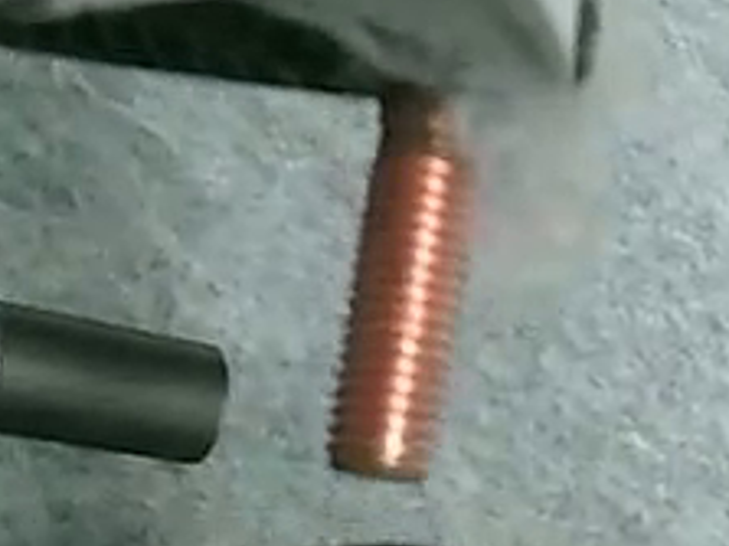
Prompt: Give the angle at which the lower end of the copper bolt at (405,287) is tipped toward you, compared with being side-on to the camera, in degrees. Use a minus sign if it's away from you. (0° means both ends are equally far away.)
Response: 8

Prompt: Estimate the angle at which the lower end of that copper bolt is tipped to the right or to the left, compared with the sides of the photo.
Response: To the left by 8°

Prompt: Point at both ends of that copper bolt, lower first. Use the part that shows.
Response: (379,477) and (432,93)

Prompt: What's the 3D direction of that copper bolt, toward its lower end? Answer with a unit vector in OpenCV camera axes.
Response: x=-0.14, y=0.98, z=-0.15

